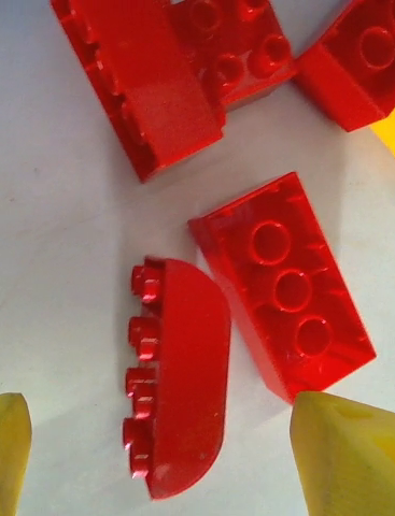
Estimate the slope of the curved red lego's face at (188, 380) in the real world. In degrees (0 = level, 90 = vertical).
2°.
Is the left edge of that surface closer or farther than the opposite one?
Closer.
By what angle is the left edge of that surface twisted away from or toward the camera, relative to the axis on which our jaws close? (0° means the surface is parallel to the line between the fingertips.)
Toward by 10°.
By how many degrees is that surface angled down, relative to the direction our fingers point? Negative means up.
-24
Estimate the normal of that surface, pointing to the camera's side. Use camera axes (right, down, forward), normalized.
x=0.27, y=0.03, z=-0.96
